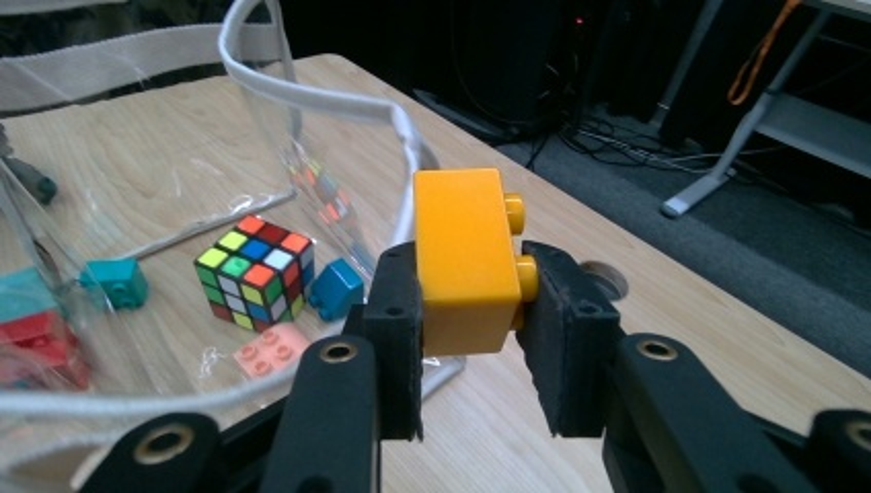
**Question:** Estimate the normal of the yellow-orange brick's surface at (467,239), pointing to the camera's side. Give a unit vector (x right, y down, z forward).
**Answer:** [0.00, -0.44, -0.90]

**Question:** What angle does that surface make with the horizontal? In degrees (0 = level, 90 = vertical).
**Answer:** 21°

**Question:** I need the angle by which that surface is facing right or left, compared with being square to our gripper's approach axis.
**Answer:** 1° left

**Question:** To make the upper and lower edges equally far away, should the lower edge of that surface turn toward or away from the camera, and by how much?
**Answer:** turn it 27° away from the camera

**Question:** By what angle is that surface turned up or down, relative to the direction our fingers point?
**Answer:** 44° up

